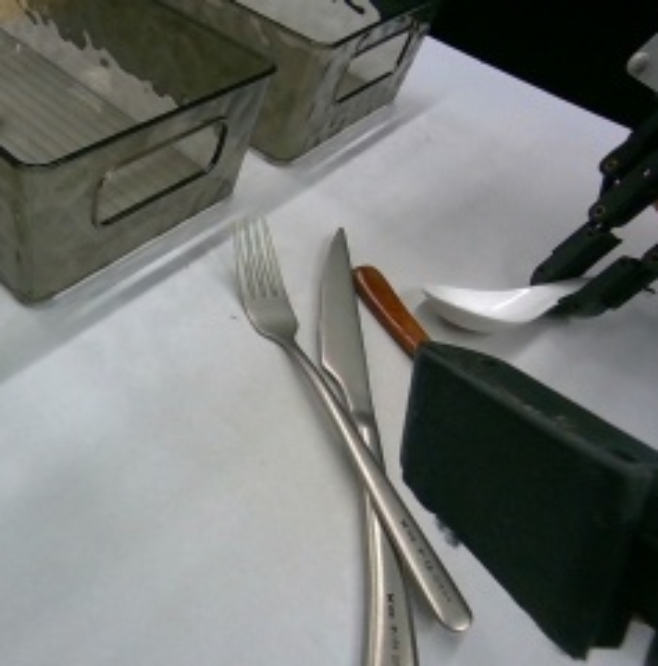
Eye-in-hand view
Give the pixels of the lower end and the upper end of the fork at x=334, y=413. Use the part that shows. x=461, y=629 and x=227, y=232
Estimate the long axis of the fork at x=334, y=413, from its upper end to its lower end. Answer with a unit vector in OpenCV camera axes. (0.46, 0.74, -0.48)
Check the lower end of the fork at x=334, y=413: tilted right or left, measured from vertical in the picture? right
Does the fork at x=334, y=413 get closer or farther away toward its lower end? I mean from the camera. closer
